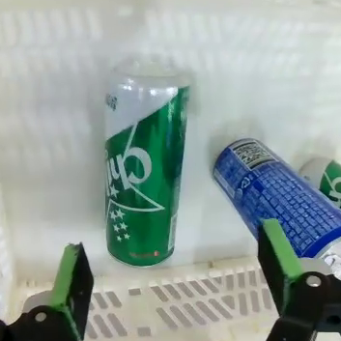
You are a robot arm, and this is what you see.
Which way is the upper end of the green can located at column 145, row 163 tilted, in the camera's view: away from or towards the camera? Towards.
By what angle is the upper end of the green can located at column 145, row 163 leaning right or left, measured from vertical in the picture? Right by 3°.
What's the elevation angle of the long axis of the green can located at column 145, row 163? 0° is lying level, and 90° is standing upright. 3°.
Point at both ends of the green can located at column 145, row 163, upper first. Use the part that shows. column 150, row 60 and column 140, row 265
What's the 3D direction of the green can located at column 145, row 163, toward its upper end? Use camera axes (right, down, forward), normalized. [0.07, -0.92, -0.38]
